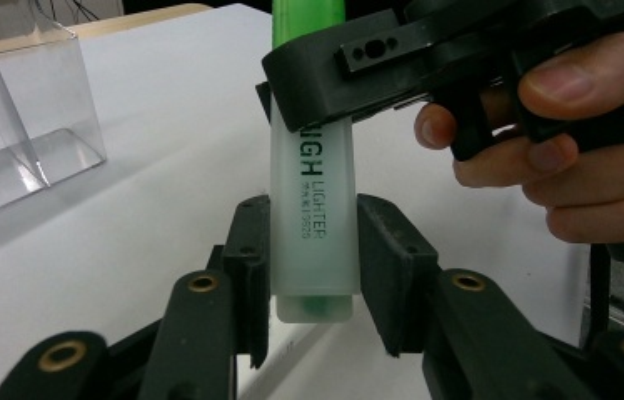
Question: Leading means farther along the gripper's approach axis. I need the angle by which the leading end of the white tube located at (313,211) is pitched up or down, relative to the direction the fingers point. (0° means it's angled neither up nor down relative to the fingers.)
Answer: 67 degrees up.

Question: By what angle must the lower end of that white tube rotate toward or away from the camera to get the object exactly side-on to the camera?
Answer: Turn it 5 degrees away from the camera.

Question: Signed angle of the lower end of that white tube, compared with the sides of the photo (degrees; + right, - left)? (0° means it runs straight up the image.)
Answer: -2

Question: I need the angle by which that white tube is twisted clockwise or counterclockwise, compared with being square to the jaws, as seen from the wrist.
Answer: 2 degrees clockwise.

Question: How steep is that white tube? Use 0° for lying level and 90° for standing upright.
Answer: 41 degrees.

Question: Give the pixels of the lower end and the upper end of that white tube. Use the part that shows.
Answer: (310,321) and (316,102)

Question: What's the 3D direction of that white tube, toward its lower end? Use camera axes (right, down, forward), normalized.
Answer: x=-0.03, y=0.99, z=-0.10

